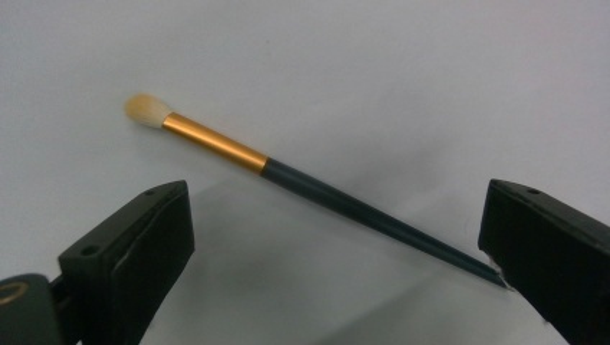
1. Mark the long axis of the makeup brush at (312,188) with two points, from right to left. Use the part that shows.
(507,281) and (127,100)
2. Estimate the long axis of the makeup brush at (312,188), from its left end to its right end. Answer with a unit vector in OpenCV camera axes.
(0.89, 0.43, 0.15)
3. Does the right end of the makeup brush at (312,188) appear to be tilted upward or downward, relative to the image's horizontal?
Down
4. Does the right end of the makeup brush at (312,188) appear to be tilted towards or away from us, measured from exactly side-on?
Away
